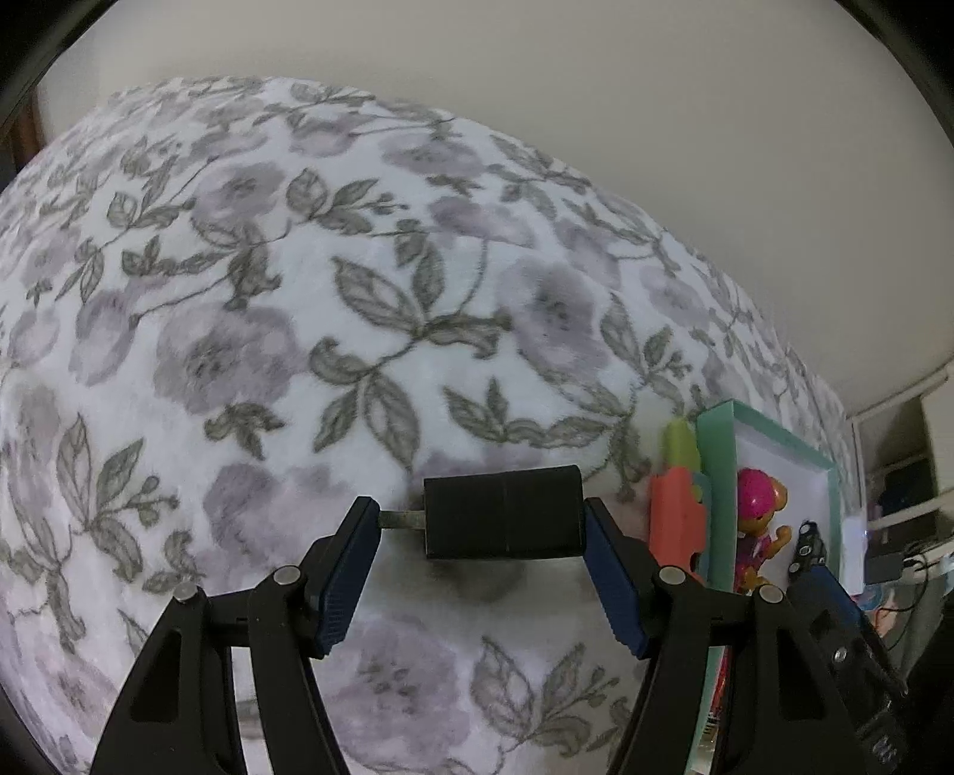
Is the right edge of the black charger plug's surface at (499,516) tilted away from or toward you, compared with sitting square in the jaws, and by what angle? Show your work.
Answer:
Normal (right, down, forward): x=0.01, y=-0.41, z=-0.91
Line between the fingertips: x=1.00, y=0.01, z=0.02
Result: 0 deg
